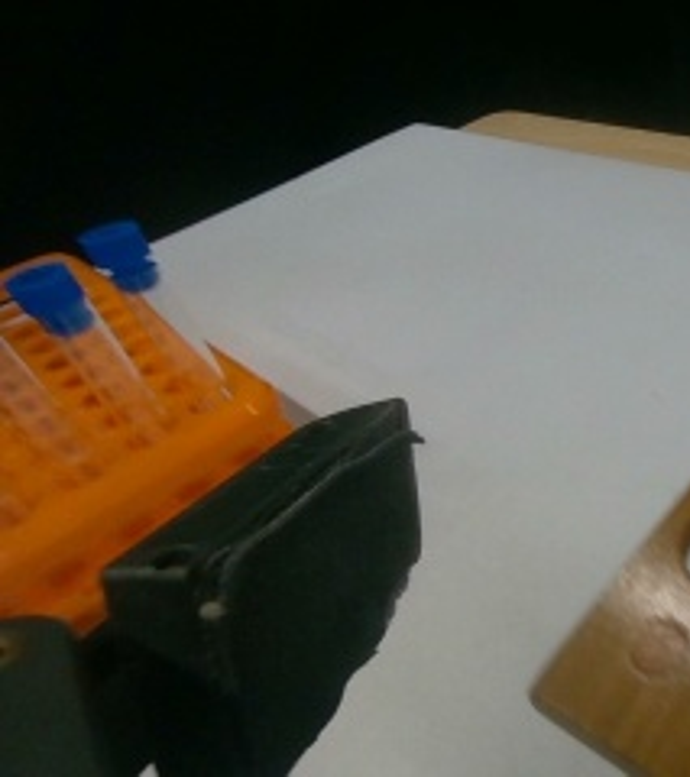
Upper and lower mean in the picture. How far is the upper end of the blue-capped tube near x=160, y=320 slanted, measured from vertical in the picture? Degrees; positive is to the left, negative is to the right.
32
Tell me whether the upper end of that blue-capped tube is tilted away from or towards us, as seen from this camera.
Towards
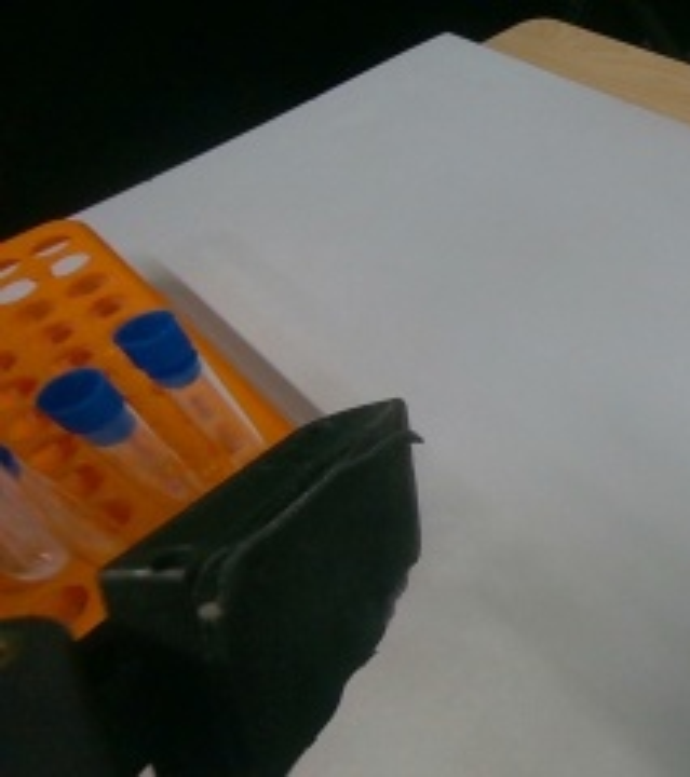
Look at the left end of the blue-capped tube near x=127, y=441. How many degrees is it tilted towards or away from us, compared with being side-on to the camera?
Towards by 47 deg
